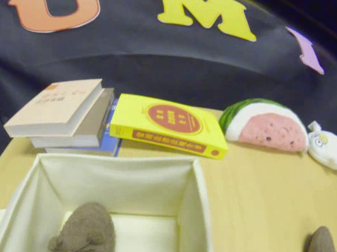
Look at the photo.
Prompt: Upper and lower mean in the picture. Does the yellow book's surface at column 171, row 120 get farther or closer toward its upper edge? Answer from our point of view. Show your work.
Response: Normal (right, down, forward): (0.27, -0.80, -0.54)
Result: Farther.

